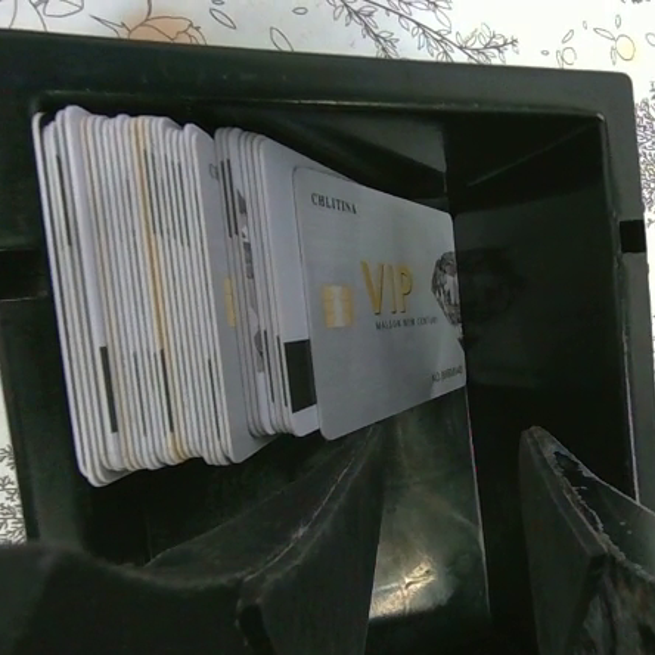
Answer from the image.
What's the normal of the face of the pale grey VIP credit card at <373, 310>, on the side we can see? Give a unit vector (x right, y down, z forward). [0.85, -0.08, -0.53]
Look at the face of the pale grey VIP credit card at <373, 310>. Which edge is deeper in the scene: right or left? Right.
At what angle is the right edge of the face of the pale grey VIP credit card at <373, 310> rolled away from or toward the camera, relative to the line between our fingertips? Away by 70°.
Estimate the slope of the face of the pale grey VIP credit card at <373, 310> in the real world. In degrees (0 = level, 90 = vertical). 45°.
